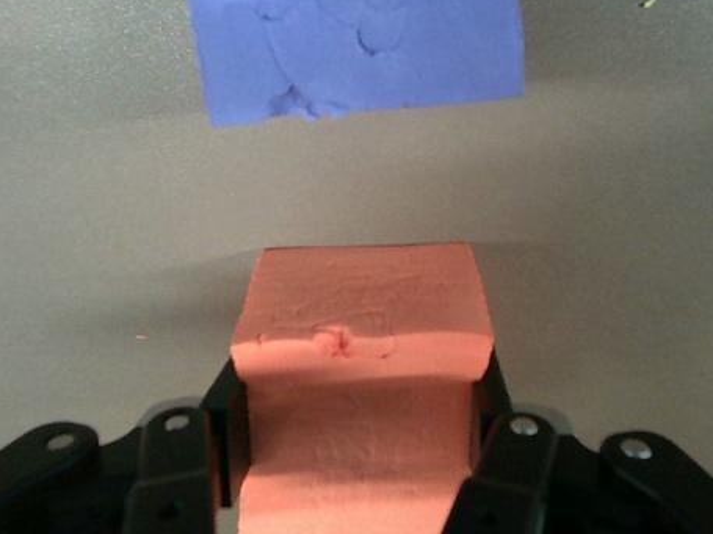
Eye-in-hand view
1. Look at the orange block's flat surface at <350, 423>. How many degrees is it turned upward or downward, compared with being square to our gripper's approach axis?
6° down
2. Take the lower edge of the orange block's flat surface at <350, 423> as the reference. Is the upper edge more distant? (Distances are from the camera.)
no
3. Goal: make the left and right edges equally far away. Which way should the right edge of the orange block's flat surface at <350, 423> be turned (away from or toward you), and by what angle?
turn it 2° away from me
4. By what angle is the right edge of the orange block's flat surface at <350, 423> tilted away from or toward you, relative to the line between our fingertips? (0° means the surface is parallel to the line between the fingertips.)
3° away
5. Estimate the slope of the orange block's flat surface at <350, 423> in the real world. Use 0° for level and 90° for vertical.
3°
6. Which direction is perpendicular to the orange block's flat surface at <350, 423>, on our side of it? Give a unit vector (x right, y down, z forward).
x=-0.02, y=0.35, z=-0.93
